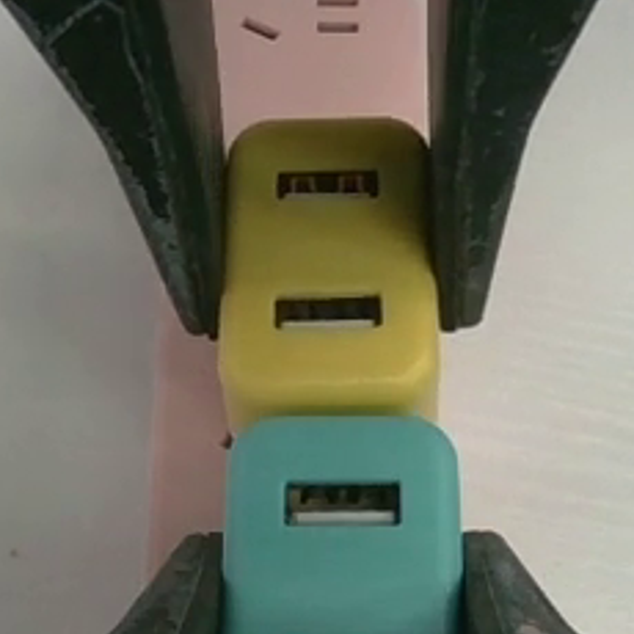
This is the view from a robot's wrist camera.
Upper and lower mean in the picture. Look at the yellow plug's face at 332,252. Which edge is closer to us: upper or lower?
Lower
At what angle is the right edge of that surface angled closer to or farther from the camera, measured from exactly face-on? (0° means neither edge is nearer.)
Closer by 3 degrees
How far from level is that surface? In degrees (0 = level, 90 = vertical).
5 degrees
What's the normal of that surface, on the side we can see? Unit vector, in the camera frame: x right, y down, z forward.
[-0.05, -0.47, -0.88]
